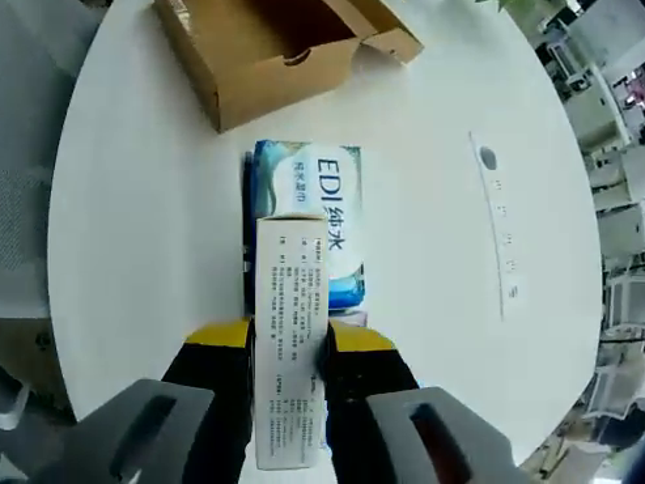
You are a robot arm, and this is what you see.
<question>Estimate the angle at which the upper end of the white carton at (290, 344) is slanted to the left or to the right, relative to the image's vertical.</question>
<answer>1° right</answer>
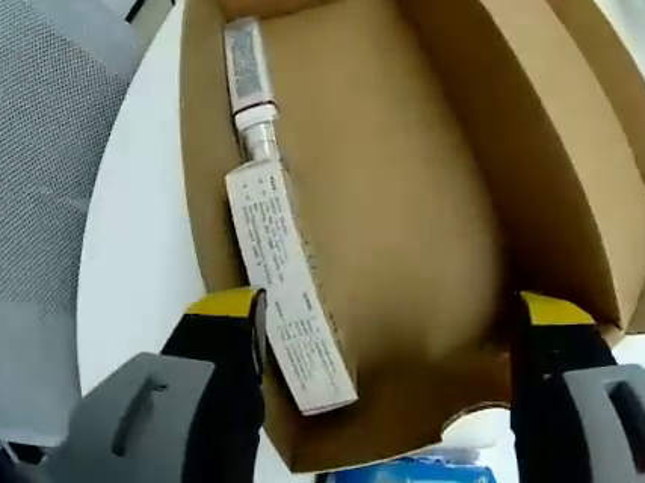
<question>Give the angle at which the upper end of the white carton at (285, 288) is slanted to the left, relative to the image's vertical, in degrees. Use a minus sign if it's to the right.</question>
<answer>18</answer>
